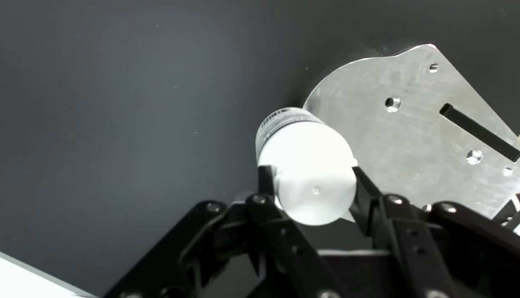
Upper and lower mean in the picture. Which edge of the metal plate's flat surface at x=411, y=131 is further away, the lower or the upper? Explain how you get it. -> Normal (right, down, forward): [-0.01, 0.29, -0.96]
Result: lower
